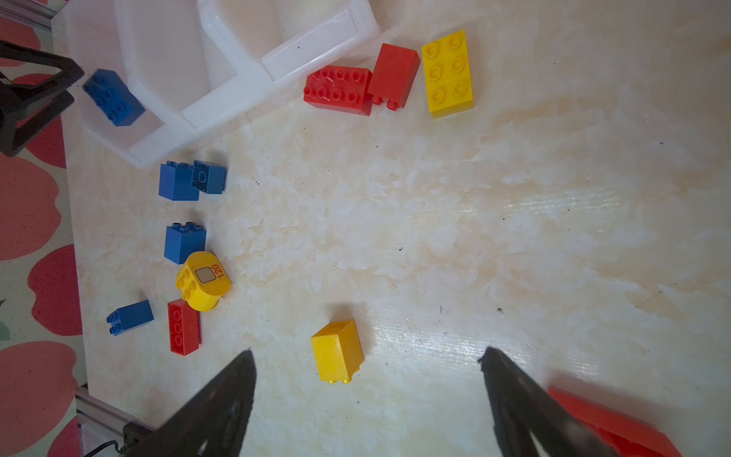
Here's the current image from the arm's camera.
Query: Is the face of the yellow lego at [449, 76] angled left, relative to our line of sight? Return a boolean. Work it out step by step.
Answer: Normal (right, down, forward): [-0.41, 0.09, -0.91]
Result: true
